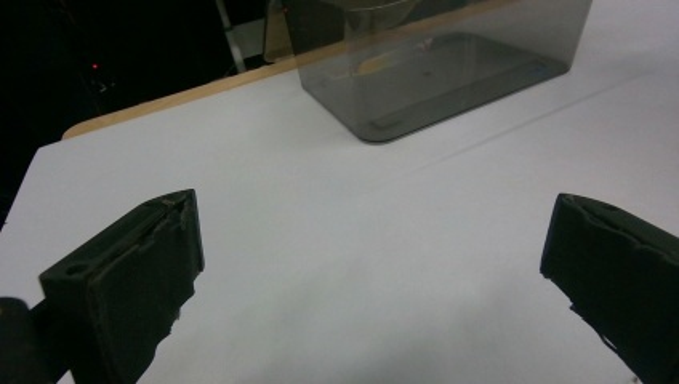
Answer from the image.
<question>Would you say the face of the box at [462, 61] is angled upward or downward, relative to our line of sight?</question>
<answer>Down.</answer>
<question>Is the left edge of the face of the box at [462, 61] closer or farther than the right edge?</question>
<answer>Closer.</answer>
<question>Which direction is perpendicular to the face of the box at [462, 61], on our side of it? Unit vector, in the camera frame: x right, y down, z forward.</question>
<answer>[0.42, 0.55, -0.72]</answer>
